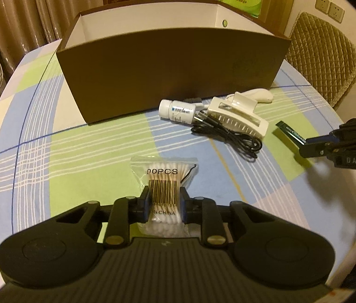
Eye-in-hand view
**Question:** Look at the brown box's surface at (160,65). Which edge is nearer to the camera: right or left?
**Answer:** Left.

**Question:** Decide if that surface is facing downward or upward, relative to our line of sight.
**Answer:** Down.

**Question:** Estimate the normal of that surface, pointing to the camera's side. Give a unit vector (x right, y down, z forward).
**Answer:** [0.34, 0.83, -0.44]

